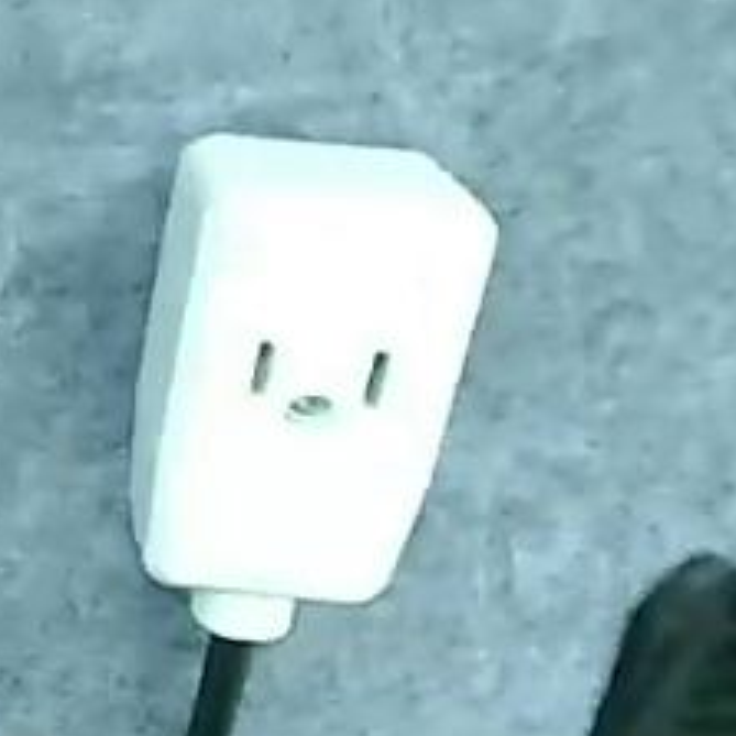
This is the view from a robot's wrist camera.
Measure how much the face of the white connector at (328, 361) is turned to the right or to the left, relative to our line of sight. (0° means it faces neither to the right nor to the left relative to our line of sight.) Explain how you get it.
Normal (right, down, forward): (0.22, 0.46, -0.86)
Result: Right by 13°
